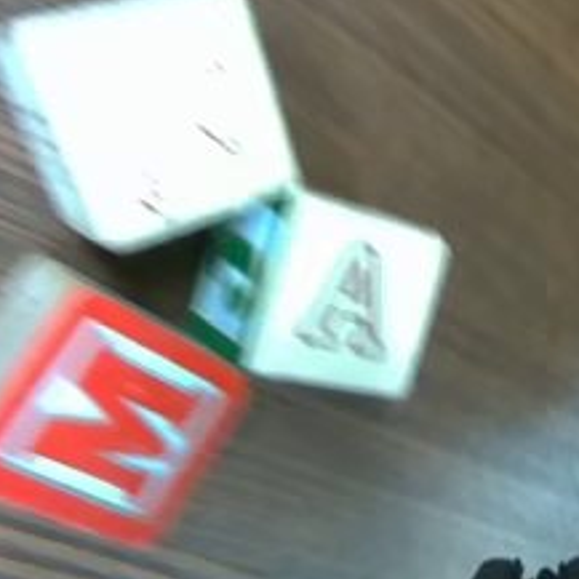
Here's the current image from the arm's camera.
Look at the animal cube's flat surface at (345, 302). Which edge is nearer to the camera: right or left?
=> Left
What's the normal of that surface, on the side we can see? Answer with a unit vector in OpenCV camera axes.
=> x=0.37, y=0.18, z=-0.91
